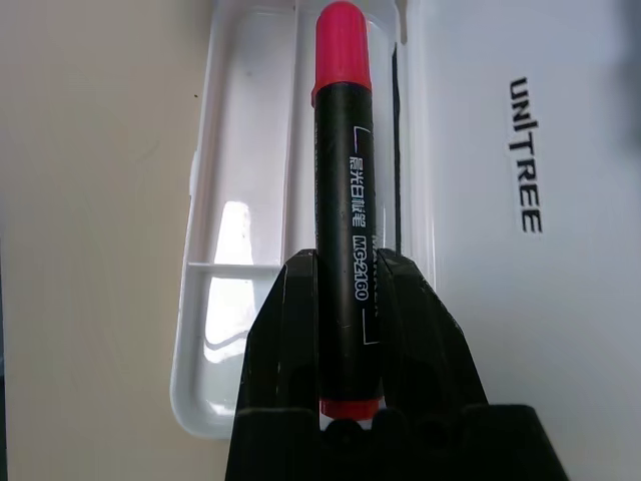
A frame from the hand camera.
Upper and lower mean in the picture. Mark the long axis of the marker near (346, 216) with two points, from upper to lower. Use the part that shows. (338, 1) and (353, 420)
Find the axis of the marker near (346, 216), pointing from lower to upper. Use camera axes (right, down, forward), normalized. (-0.02, -0.98, 0.18)
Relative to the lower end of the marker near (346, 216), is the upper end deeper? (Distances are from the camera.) yes
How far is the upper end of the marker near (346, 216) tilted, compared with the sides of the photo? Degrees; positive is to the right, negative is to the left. -2
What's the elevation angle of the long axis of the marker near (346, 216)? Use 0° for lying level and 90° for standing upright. 3°
